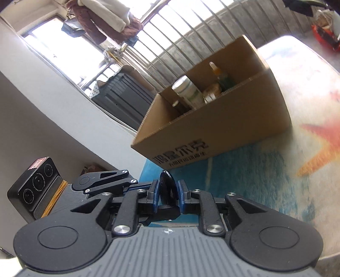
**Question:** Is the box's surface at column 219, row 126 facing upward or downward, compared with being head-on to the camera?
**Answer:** down

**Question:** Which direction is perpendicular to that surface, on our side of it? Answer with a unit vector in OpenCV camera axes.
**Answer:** x=-0.22, y=0.75, z=-0.62

